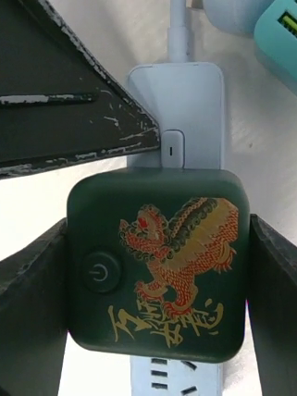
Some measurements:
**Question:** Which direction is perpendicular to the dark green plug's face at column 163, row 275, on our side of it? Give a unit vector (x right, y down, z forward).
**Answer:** x=-0.19, y=0.14, z=-0.97

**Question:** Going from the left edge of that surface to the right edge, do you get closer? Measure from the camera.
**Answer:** Yes.

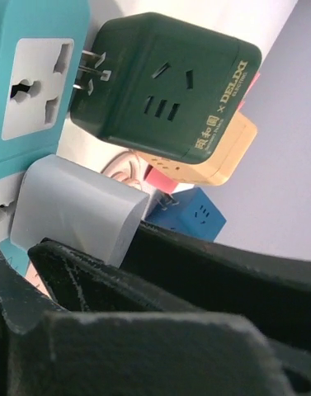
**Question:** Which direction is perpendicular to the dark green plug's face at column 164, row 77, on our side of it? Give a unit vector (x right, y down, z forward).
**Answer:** x=0.47, y=0.35, z=-0.81

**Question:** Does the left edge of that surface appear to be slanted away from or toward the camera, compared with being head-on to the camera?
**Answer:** Toward.

